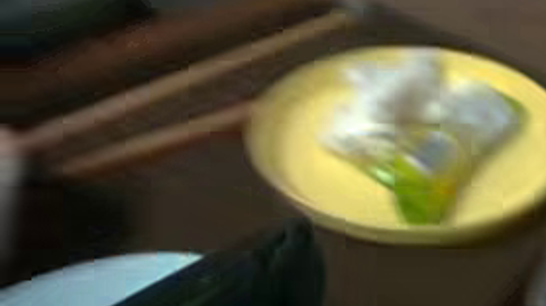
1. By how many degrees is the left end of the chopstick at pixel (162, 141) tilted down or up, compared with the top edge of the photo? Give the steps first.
Ends: left (55, 177); right (253, 110)
Result: 19 degrees down
